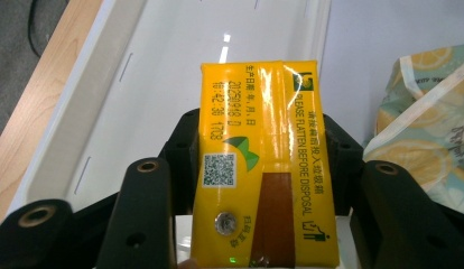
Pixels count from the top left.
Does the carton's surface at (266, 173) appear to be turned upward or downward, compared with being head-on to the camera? Up
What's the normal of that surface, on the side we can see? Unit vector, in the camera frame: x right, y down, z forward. x=-0.06, y=-0.31, z=-0.95
